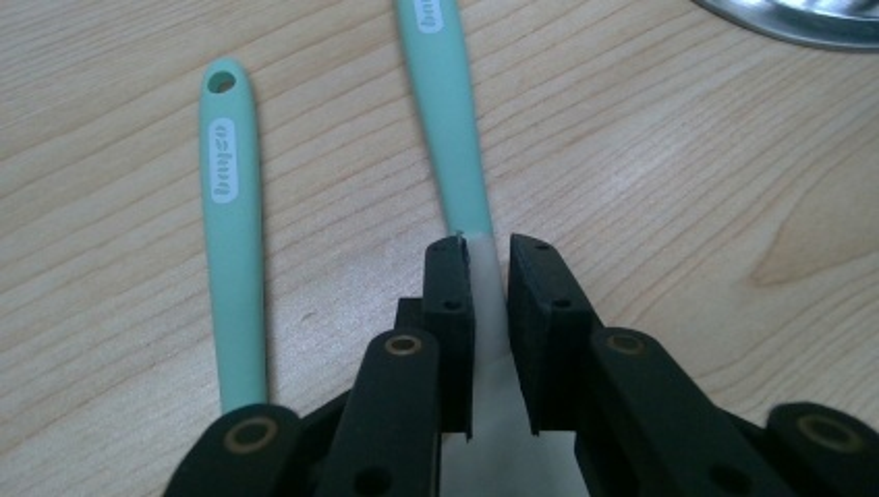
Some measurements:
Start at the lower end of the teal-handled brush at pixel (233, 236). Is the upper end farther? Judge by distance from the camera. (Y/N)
Y
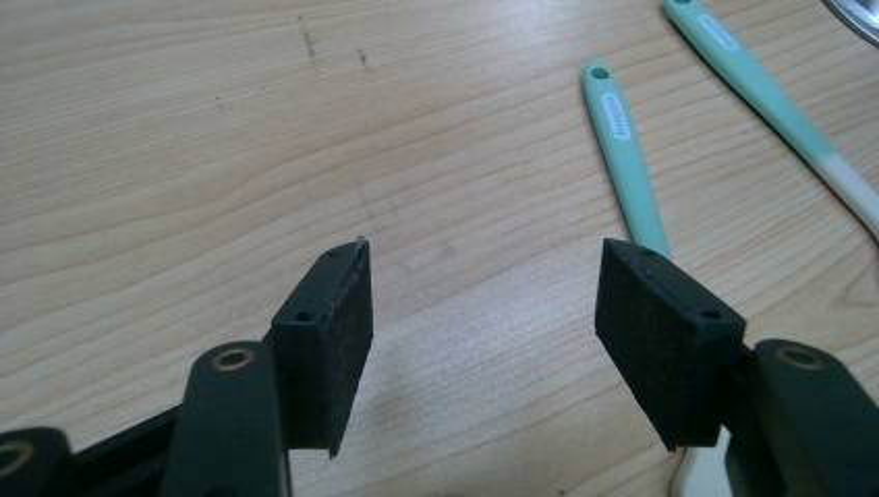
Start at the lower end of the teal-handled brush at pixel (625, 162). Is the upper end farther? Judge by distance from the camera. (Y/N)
Y
